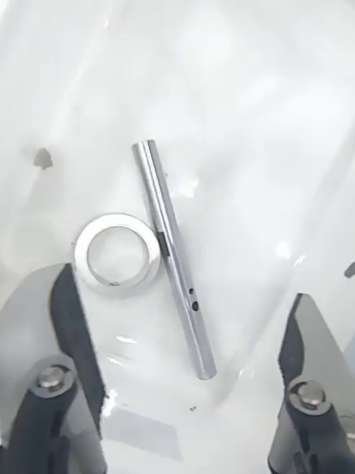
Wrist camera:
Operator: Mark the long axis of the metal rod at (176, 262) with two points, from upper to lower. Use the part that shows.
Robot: (142, 141) and (208, 379)
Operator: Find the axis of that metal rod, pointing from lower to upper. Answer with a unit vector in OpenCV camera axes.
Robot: x=-0.27, y=-0.96, z=-0.10
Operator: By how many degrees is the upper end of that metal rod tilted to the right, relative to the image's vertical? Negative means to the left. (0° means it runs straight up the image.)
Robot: -16
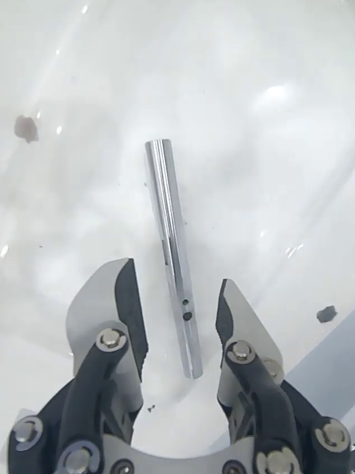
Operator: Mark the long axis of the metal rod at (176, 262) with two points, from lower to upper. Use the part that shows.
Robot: (194, 379) and (156, 139)
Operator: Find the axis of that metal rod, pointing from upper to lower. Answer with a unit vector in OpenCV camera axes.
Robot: x=0.16, y=0.98, z=0.15
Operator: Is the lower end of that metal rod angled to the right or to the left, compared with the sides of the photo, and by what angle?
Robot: 9° to the right.
